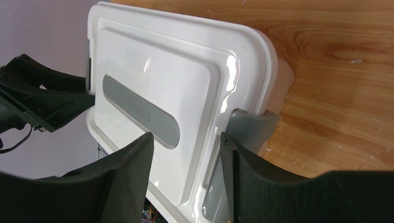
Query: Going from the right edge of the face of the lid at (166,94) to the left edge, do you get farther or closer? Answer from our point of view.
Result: farther
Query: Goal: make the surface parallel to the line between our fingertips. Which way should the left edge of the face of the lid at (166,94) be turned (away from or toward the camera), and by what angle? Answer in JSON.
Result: {"turn": "toward", "degrees": 42}
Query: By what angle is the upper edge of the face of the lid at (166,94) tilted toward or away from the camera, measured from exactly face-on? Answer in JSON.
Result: {"direction": "toward", "degrees": 6}
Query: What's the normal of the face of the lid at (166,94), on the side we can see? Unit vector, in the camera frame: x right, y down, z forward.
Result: [-0.66, 0.12, -0.74]
